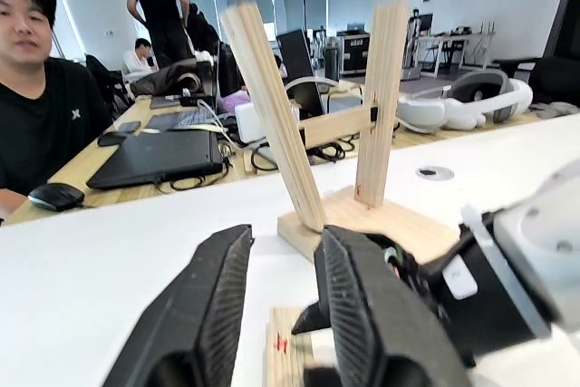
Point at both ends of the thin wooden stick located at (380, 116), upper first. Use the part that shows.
(392, 3) and (369, 206)
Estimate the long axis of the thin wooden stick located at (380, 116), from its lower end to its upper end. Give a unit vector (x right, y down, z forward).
(0.01, -0.97, -0.23)
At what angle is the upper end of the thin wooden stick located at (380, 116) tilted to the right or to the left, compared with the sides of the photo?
right by 6°
